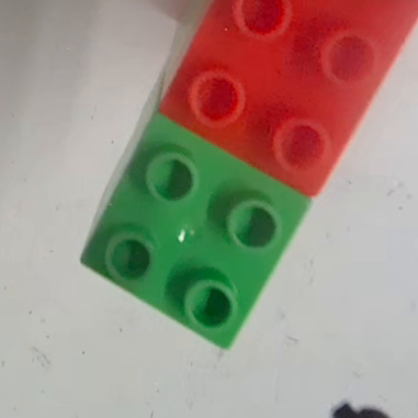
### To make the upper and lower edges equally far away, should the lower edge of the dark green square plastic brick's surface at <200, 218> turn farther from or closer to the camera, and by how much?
Turn it closer to the camera by 22 deg

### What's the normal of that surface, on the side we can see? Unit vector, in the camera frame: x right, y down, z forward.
x=0.01, y=0.36, z=-0.93

